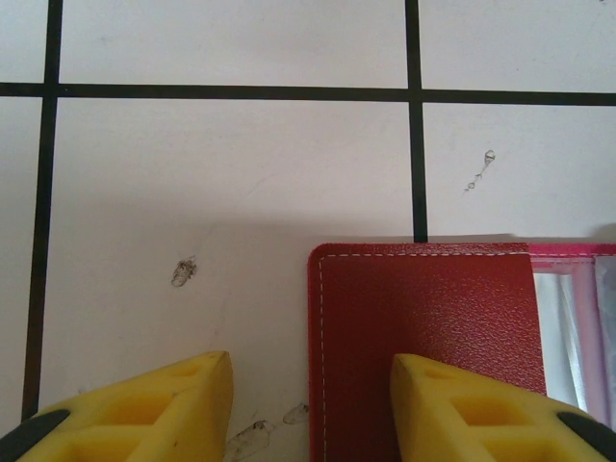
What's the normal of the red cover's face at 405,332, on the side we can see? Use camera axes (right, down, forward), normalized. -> (0.02, -0.14, -0.99)
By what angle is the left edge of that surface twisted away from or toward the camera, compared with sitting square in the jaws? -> Toward the camera by 1 deg.
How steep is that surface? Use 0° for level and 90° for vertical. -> 2 deg.
